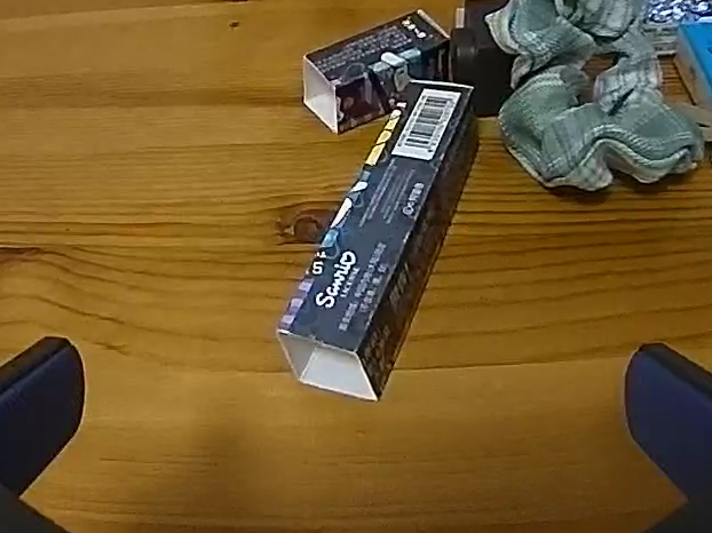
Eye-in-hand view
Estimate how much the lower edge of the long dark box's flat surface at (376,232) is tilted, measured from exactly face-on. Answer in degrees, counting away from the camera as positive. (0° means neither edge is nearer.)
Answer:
-42
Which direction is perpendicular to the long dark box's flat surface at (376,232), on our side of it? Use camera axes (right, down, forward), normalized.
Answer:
(-0.09, -0.64, -0.76)
